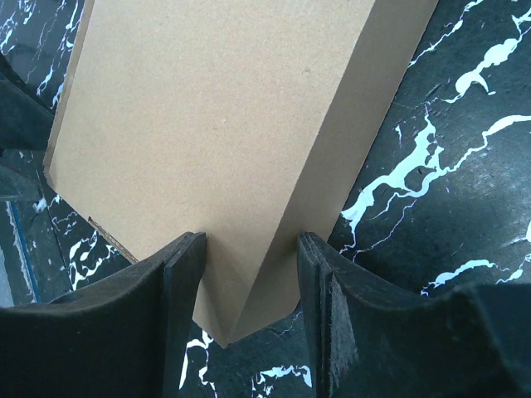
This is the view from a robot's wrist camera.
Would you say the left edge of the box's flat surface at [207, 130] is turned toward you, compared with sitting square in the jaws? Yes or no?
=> No.
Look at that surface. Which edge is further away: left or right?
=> The left edge.
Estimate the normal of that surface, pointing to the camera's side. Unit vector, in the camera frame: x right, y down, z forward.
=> (-0.53, -0.03, -0.85)
